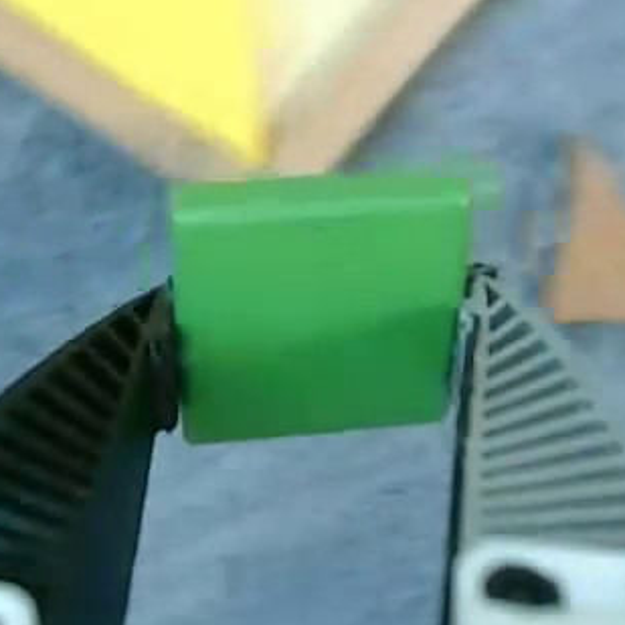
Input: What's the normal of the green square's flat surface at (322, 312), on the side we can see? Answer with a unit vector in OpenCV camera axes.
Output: x=0.07, y=0.61, z=-0.79
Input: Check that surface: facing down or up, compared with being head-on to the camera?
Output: Down.
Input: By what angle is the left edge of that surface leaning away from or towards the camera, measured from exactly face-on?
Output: Towards by 6°.
